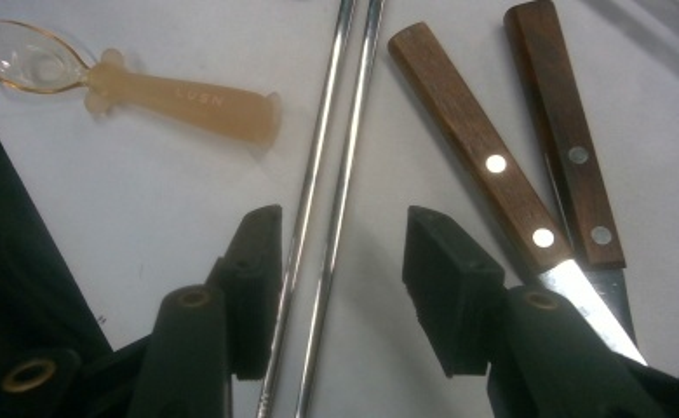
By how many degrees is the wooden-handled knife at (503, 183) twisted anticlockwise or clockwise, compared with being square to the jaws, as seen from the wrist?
Anticlockwise by 31 degrees.

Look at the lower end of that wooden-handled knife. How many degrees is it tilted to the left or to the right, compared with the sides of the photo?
To the right by 34 degrees.

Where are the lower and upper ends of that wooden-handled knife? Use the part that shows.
(625, 368) and (401, 30)

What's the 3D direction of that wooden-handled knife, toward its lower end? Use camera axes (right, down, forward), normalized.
(0.46, 0.86, -0.20)

